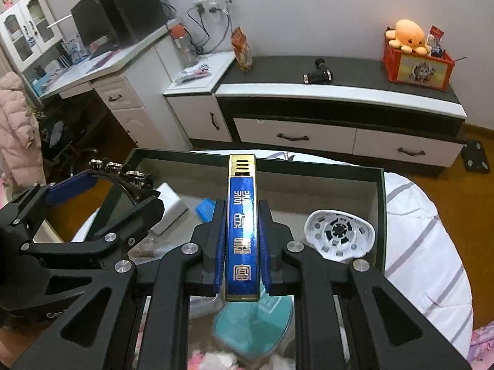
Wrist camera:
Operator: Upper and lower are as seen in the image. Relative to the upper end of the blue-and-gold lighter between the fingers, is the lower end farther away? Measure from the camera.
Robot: nope
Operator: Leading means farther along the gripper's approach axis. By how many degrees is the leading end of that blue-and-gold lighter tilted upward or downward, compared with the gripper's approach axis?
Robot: upward by 39 deg
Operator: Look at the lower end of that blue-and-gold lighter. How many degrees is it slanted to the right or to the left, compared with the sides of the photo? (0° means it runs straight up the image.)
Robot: 0 deg
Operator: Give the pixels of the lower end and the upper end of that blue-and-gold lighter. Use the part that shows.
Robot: (242, 302) and (242, 154)
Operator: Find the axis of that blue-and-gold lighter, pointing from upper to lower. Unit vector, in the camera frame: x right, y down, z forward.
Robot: x=0.01, y=0.89, z=-0.46
